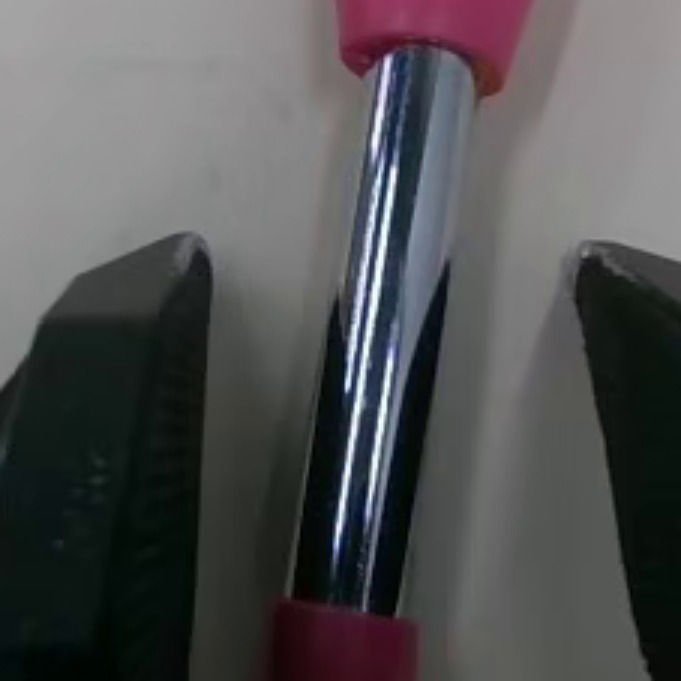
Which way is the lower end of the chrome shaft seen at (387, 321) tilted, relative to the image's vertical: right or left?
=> left
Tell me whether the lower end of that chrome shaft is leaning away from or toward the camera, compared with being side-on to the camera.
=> toward
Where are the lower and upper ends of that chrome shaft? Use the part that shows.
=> (340, 607) and (431, 46)
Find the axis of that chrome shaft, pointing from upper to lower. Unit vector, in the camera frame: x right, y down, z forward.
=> (-0.17, 0.94, -0.31)
